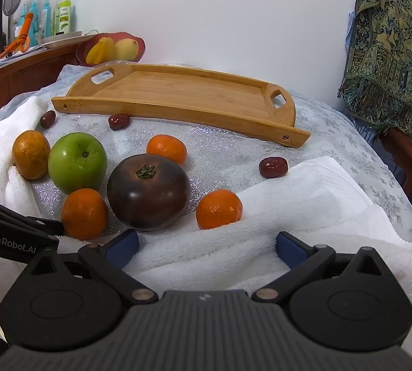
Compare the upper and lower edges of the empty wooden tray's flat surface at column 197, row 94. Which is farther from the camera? the upper edge
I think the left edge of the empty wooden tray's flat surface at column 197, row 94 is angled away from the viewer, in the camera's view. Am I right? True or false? false
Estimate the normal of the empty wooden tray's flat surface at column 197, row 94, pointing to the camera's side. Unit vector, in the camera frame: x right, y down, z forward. [0.13, -0.74, -0.65]
